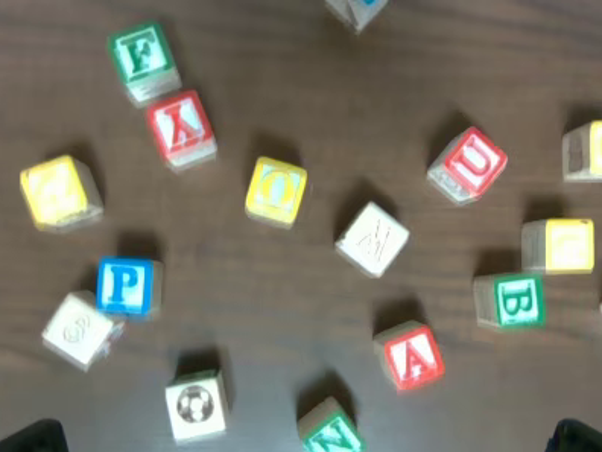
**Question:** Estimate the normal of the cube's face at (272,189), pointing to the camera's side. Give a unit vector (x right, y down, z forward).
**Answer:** x=0.07, y=-0.05, z=-1.00

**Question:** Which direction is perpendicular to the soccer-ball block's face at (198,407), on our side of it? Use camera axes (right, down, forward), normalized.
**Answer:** x=0.07, y=-0.09, z=-0.99

